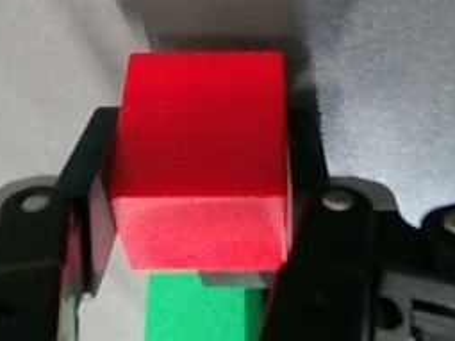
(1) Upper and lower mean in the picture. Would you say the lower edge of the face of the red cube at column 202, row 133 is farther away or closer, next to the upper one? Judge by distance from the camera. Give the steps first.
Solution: Normal (right, down, forward): [-0.01, -0.44, -0.90]
Result: Closer
